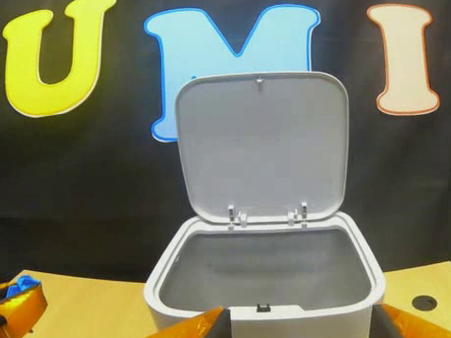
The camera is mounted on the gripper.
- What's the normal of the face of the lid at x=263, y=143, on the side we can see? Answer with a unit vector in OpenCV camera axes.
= x=-0.10, y=0.37, z=-0.92
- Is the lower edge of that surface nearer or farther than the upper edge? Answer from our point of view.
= farther
